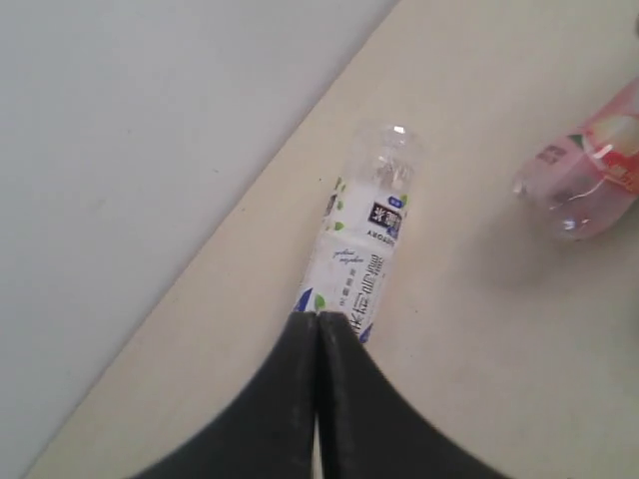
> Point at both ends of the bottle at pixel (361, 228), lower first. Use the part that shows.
(330, 331) and (393, 124)
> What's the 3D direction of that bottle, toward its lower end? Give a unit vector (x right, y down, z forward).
x=-0.30, y=0.94, z=-0.18
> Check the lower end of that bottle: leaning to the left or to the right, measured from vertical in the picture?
Left.
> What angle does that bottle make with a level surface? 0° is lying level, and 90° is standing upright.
1 degree.
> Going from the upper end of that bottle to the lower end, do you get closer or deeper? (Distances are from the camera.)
Closer.
